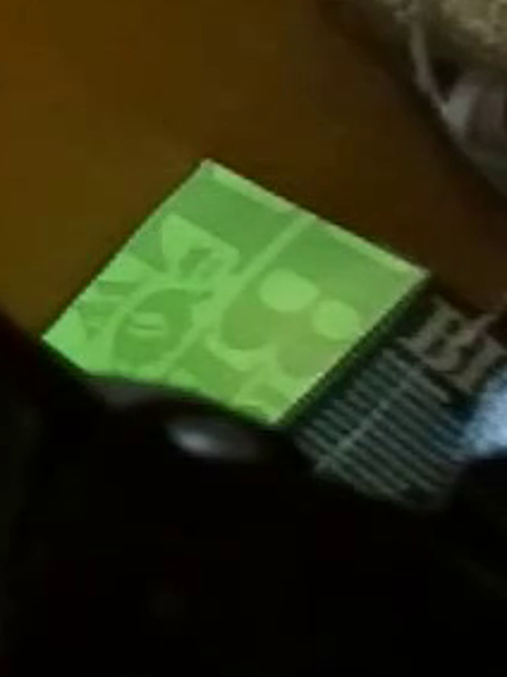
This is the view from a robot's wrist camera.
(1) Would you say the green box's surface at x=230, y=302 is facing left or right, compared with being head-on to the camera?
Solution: left
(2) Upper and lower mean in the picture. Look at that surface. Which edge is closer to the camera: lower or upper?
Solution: the lower edge
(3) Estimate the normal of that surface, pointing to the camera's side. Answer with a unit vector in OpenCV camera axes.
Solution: [-0.53, -0.47, -0.70]
